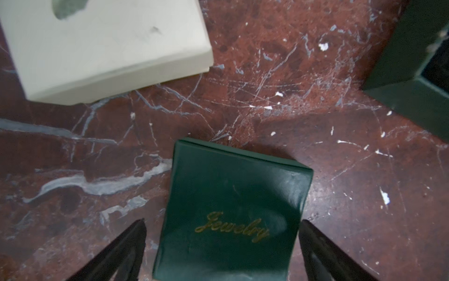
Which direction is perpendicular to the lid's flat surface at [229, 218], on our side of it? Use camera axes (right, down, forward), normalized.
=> [0.03, 0.08, -1.00]
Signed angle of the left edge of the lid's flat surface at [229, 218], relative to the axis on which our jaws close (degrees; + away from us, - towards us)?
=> -1
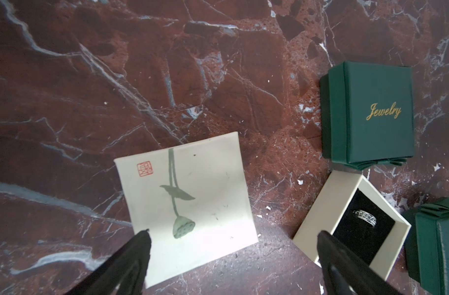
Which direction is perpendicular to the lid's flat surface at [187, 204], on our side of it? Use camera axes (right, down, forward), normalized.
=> [0.19, 0.01, -0.98]
